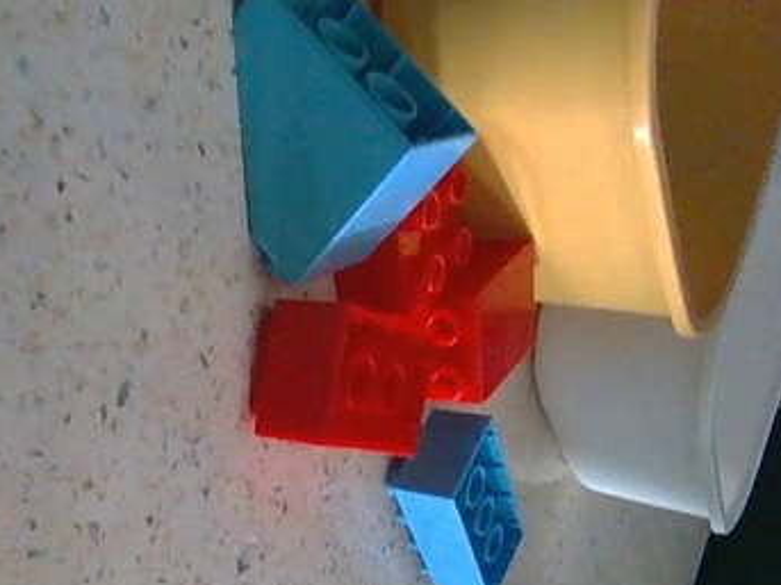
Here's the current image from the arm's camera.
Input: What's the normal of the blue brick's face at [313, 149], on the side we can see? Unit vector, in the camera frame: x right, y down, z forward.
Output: [-0.45, 0.21, -0.87]
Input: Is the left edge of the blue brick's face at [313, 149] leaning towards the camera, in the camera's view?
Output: no
